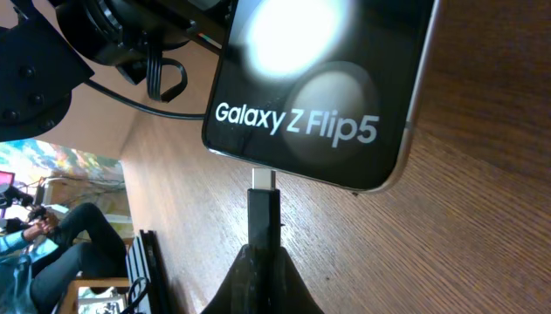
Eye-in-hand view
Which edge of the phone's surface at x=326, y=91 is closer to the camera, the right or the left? The right edge
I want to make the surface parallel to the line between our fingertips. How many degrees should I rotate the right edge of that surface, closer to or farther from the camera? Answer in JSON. {"turn": "farther", "degrees": 35}
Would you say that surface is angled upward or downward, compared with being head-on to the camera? Up
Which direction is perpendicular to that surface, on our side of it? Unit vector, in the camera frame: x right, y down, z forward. (-0.56, -0.15, -0.82)
